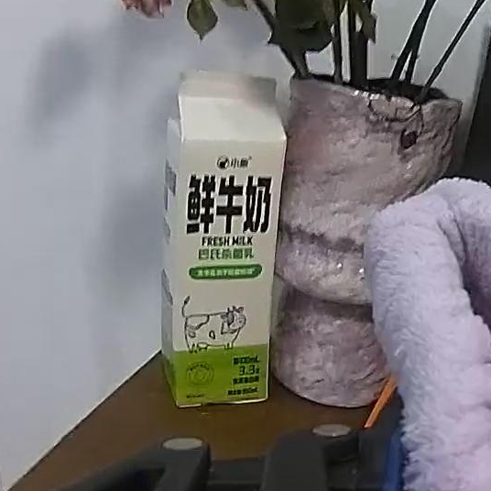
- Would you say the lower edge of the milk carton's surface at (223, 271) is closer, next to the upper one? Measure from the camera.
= Nope
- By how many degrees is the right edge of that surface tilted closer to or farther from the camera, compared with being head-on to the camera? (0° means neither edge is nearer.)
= 12 deg farther
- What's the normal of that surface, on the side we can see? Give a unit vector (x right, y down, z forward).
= (0.22, 0.34, -0.92)
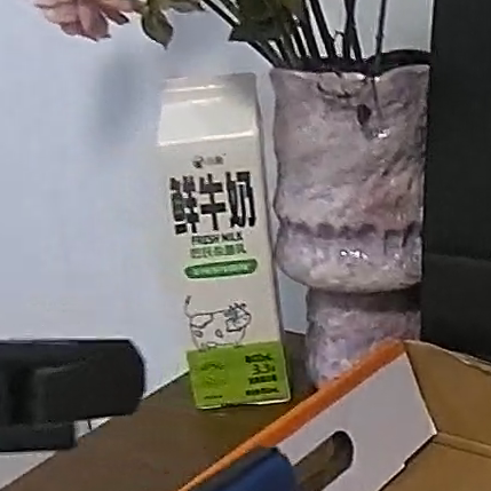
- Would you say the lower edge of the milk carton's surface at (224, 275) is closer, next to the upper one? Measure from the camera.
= Nope
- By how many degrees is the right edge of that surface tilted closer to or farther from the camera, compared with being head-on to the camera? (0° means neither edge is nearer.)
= 5 deg closer
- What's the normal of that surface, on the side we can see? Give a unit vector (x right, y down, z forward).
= (-0.06, 0.29, -0.95)
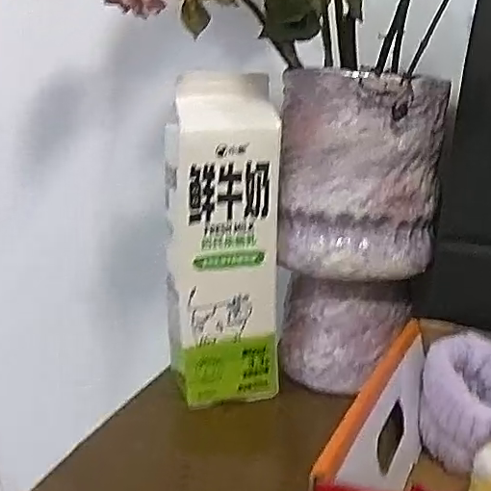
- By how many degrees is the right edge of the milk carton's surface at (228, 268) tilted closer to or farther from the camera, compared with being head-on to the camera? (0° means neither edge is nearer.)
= 13 deg farther
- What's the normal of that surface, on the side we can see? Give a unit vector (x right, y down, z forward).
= (0.24, 0.20, -0.95)
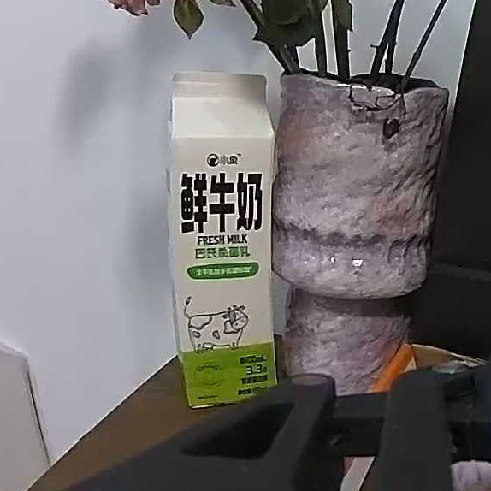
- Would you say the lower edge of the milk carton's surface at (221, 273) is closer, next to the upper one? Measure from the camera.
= Nope
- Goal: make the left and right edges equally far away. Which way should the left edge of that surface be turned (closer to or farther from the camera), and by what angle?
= Turn it 7 deg farther from the camera
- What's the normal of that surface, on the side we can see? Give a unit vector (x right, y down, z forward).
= (0.15, 0.31, -0.94)
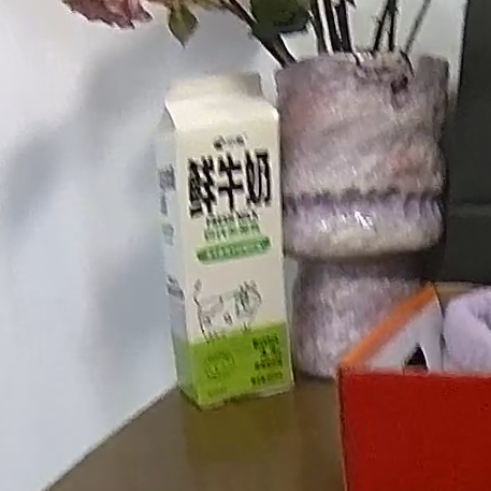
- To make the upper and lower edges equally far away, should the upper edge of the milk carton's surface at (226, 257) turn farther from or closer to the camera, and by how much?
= Turn it 3 deg farther from the camera
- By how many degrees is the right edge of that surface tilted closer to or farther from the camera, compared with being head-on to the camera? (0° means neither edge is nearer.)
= 15 deg farther
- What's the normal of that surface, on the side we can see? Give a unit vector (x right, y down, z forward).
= (0.28, 0.04, -0.96)
